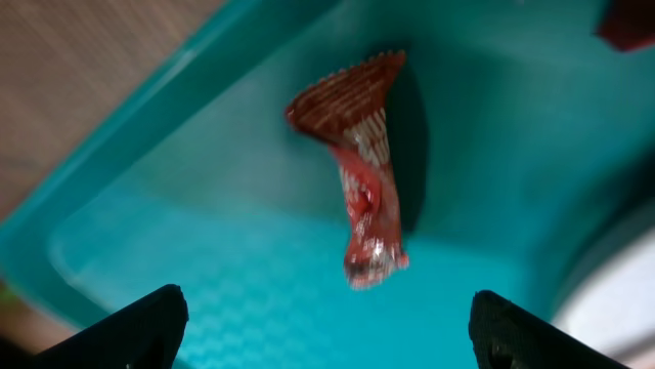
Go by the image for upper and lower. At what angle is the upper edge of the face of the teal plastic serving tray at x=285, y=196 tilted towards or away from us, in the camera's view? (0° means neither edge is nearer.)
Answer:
Towards us by 37 degrees
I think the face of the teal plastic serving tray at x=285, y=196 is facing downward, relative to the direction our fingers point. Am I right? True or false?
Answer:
True
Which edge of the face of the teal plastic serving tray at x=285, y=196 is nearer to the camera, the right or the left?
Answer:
The right edge
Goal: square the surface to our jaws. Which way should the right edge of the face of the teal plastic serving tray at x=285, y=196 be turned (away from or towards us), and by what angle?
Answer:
Turn it away from us by 10 degrees
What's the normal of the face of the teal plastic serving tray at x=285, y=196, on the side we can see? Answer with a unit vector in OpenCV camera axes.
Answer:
x=-0.18, y=0.56, z=-0.81
